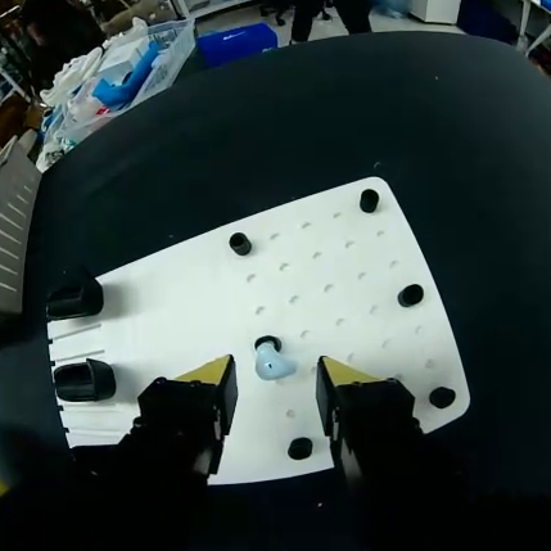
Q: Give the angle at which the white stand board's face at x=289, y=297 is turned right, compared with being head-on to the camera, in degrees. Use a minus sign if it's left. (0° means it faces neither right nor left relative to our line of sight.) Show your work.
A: Normal (right, down, forward): [-0.17, -0.24, -0.95]
Result: -7
